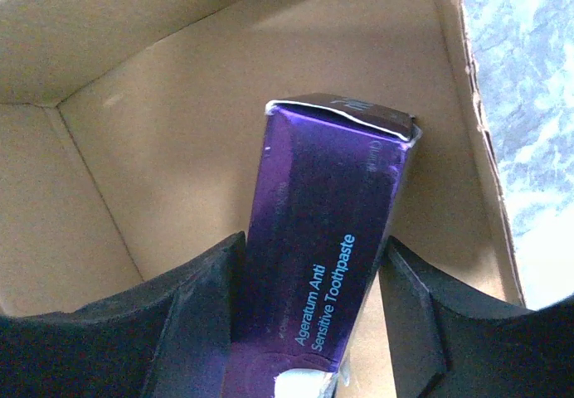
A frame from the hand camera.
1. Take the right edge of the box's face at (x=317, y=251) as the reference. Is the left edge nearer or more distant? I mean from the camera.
more distant
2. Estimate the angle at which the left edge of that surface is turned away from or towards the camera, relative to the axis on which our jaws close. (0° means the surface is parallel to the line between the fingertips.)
9 deg away
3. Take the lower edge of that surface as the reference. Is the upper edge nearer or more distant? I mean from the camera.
nearer
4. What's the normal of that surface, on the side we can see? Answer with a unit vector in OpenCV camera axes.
x=-0.27, y=0.29, z=-0.92
